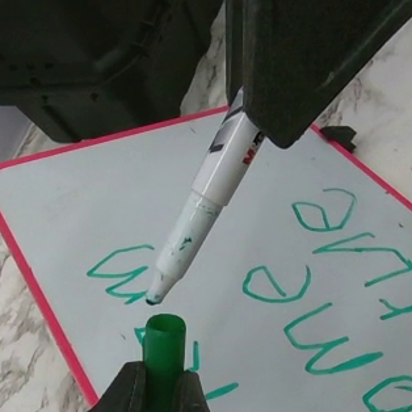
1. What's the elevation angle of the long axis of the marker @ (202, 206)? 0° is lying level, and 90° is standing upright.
26 degrees.
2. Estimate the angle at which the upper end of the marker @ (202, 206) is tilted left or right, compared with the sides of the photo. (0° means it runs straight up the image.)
28 degrees right.
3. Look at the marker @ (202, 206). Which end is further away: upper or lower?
The lower end.
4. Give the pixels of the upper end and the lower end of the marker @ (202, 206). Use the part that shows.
(258, 99) and (150, 304)
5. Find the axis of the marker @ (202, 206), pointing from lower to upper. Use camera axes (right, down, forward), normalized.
(0.47, -0.87, -0.17)
